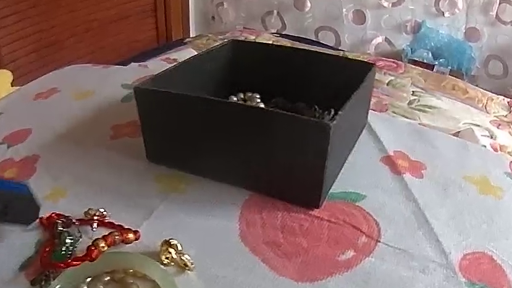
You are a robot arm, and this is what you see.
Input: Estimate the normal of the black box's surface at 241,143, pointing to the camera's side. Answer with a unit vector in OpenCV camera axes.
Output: [-0.43, 0.44, -0.78]
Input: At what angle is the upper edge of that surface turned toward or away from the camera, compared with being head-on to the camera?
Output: toward by 30 degrees
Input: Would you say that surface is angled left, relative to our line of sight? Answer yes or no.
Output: yes
